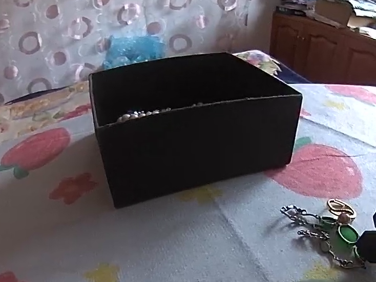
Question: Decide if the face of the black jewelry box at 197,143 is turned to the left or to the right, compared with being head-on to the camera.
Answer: to the right

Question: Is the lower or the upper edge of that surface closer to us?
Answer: the upper edge

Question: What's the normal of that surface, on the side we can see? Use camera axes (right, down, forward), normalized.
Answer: x=0.31, y=0.45, z=-0.84

